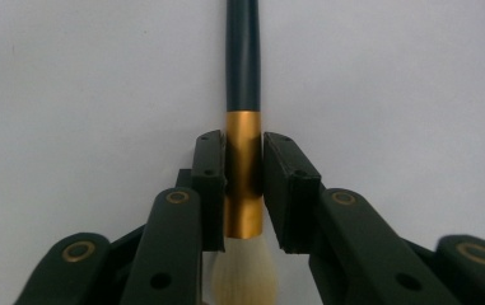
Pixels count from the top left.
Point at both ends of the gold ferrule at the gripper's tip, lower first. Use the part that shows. x=243, y=238 and x=244, y=111
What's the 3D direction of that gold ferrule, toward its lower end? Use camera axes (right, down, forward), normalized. x=-0.01, y=1.00, z=0.04
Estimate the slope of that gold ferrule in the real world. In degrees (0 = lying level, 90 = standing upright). 2 degrees.
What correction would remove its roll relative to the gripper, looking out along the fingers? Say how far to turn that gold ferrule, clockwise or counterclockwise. 0 degrees.
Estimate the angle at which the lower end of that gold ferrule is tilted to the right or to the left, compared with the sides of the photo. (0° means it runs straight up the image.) 0 degrees.
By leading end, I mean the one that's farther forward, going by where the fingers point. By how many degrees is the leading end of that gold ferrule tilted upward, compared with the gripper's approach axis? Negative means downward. 75
